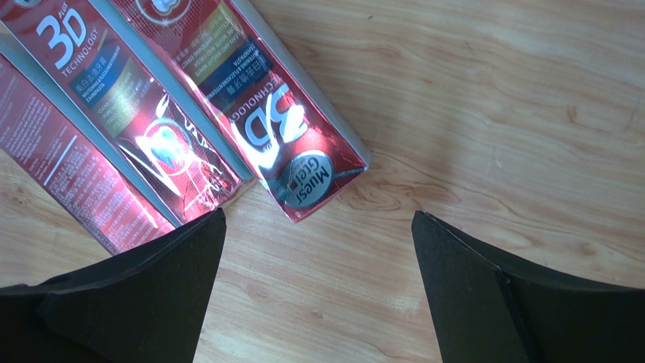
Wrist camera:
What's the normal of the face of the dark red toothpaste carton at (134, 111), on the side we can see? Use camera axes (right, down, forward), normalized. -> x=-0.19, y=0.20, z=-0.96
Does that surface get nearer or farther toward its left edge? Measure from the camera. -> farther
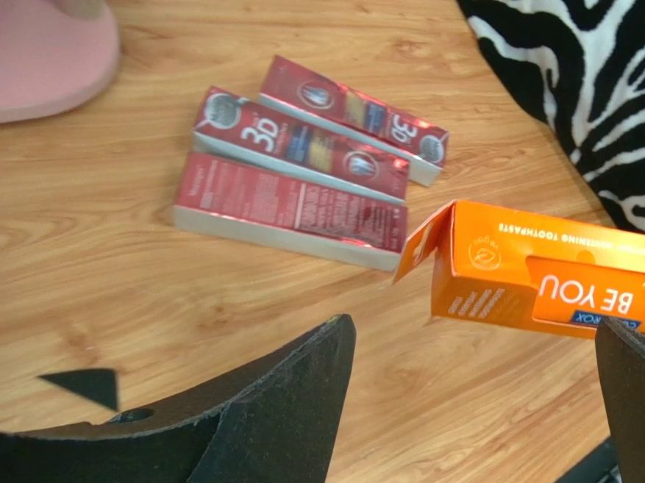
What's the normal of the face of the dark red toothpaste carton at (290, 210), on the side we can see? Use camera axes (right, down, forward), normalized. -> x=0.22, y=-0.43, z=-0.87
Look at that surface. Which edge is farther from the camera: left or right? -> right
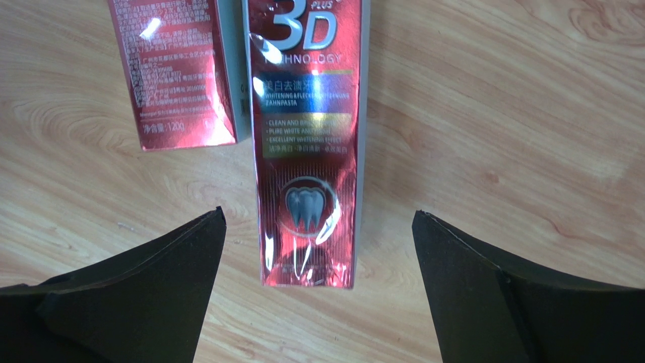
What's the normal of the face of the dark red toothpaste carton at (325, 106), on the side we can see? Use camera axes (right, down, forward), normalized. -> x=-0.06, y=0.28, z=-0.96
